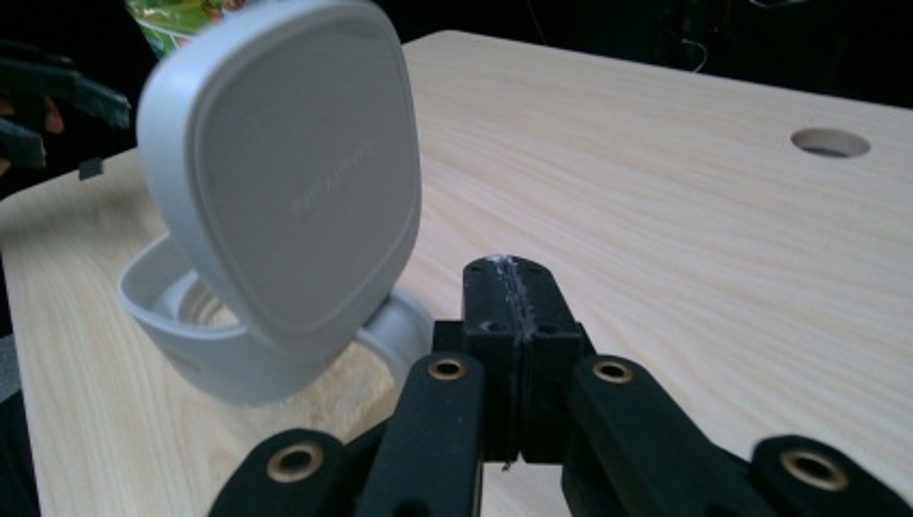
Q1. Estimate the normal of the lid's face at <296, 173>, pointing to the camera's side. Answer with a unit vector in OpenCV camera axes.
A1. [0.88, 0.25, -0.40]

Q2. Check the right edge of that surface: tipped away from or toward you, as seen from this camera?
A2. away from me

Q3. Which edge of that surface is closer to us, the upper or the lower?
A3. the upper edge

